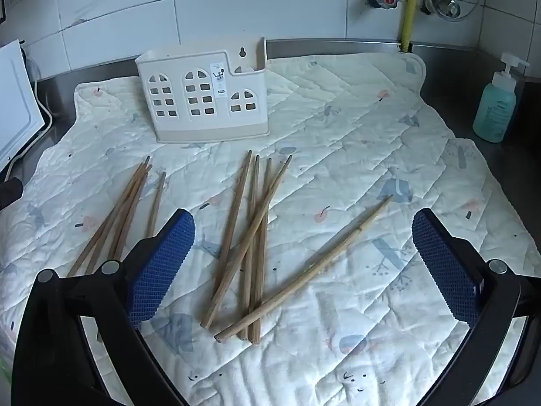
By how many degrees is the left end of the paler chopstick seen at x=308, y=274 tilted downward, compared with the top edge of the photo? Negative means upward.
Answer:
39
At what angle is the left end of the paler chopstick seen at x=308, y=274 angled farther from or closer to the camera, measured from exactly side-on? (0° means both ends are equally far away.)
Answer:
closer to the camera by 25 deg
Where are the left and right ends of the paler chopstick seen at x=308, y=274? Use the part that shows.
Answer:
x=217, y=340 and x=392, y=196
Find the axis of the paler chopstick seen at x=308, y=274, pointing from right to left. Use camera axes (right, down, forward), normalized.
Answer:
(-0.77, 0.49, -0.40)
